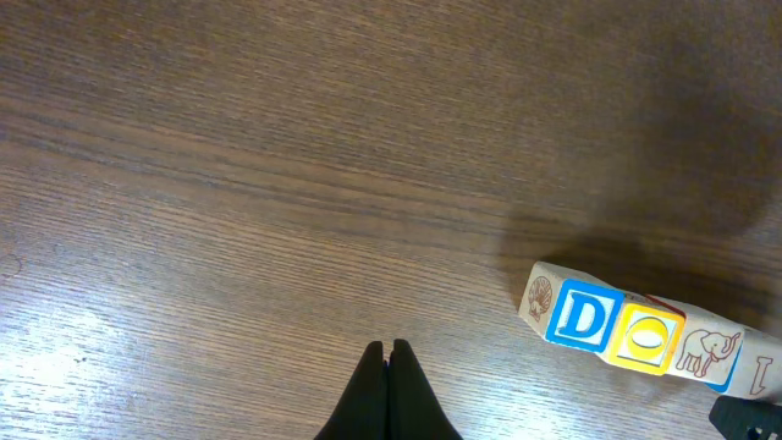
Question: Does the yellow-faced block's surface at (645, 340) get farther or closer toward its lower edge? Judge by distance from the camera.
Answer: farther

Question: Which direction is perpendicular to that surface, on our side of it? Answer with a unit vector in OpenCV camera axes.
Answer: x=0.07, y=0.14, z=-0.99

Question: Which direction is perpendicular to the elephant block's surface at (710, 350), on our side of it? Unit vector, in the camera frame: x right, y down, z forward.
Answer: x=0.07, y=0.14, z=-0.99

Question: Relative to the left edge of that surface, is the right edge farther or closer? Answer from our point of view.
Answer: farther

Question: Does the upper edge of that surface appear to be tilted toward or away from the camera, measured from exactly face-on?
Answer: toward the camera

